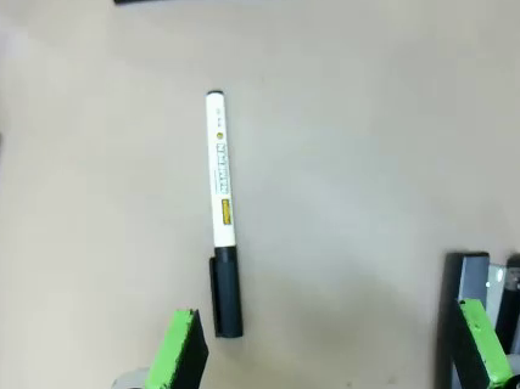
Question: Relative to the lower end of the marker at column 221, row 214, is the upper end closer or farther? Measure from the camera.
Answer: farther

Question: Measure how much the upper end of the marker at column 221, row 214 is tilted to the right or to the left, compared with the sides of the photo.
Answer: 3 degrees left

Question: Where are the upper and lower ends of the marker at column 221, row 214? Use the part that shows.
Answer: column 217, row 91 and column 229, row 337

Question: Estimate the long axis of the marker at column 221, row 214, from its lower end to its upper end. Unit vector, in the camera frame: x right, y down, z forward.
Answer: x=-0.06, y=-0.98, z=0.18

